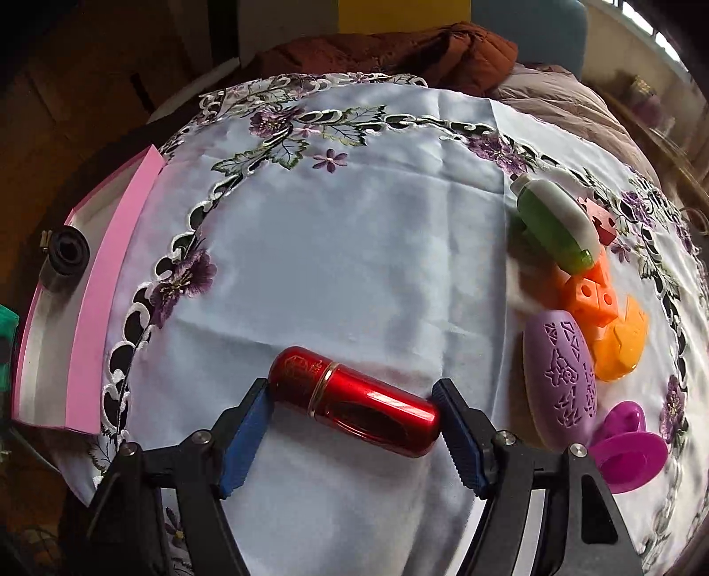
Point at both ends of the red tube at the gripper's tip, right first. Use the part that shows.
x=436, y=438 and x=273, y=361

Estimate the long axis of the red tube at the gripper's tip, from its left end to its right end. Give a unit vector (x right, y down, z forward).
(0.90, 0.37, -0.23)

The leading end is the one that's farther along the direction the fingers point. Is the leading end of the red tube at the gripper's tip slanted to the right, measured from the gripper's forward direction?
No

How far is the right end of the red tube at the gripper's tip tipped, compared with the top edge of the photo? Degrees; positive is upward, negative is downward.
-25

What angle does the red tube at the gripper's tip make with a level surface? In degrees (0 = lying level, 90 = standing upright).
1 degree

